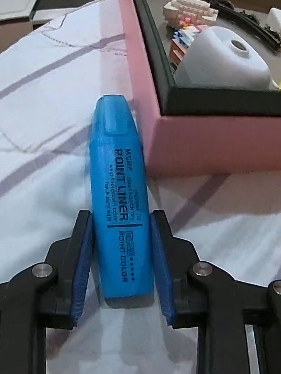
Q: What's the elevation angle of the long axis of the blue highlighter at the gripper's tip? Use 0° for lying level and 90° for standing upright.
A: 11 degrees
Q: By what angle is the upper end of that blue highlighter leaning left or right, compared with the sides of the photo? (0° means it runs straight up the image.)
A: Left by 4 degrees
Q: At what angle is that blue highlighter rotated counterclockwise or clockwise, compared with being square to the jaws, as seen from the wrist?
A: Counterclockwise by 5 degrees
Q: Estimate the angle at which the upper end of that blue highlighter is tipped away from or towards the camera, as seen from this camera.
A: Away by 15 degrees
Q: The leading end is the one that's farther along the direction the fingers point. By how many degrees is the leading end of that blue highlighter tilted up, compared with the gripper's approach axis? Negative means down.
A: 51
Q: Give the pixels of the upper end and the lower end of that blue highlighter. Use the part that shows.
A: (x=113, y=94) and (x=127, y=306)
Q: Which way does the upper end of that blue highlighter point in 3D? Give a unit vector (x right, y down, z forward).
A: (-0.09, -0.96, 0.26)
